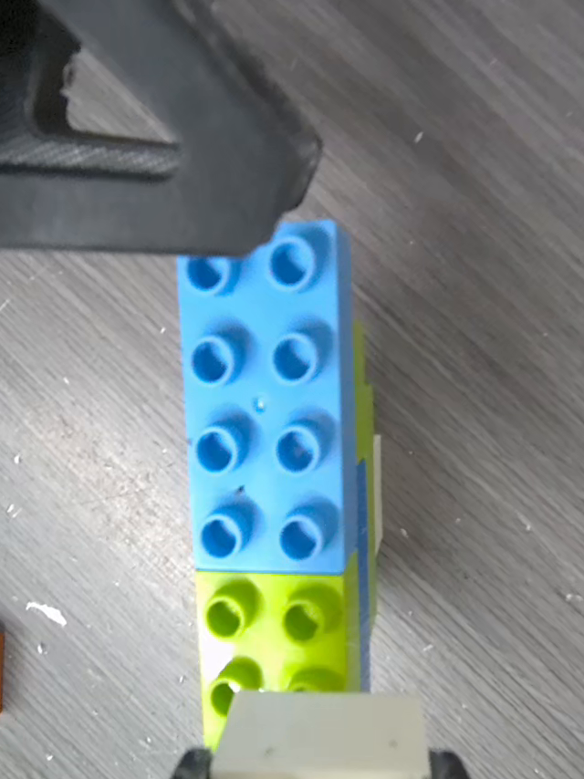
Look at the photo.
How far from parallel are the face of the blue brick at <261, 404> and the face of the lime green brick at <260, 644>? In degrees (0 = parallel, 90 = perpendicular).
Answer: 5 degrees
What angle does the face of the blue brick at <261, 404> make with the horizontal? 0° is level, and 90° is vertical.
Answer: 7 degrees
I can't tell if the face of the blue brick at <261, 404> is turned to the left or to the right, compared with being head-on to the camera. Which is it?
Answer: to the left
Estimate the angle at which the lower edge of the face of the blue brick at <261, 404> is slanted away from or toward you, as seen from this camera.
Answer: 0 degrees
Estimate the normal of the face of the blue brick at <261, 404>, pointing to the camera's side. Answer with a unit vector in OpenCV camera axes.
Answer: [-0.20, -0.03, -0.98]
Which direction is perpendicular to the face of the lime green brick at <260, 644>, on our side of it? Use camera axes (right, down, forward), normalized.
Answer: [-0.25, 0.05, -0.97]
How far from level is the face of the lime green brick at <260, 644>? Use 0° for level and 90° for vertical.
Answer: 2 degrees
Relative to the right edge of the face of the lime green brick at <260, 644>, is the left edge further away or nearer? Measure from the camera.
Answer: further away
